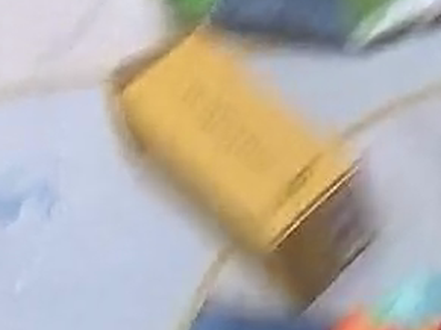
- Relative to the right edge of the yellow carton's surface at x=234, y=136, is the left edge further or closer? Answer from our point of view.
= further
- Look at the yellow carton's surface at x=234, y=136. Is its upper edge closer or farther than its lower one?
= farther
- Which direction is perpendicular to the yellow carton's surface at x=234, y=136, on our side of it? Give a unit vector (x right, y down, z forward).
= [-0.27, -0.58, -0.77]
